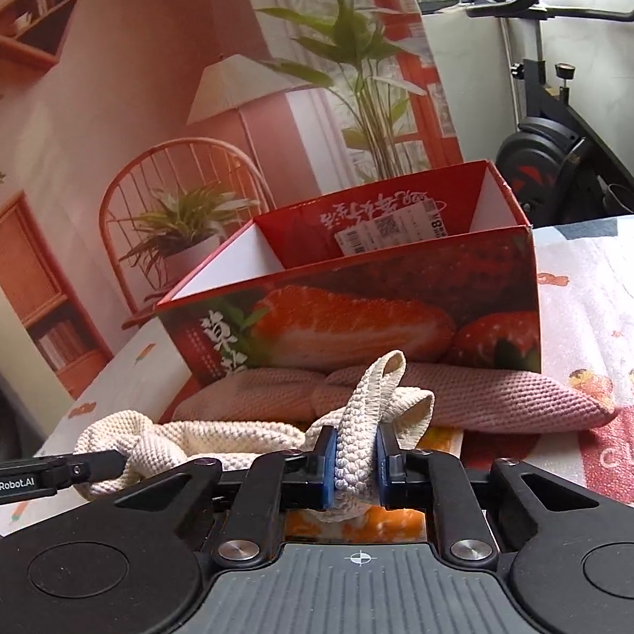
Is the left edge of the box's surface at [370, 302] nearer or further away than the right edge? Further away
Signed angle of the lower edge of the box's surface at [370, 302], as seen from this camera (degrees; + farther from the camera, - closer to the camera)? 30
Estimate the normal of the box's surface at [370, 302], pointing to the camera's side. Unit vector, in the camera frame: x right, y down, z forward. x=-0.29, y=0.53, z=-0.80
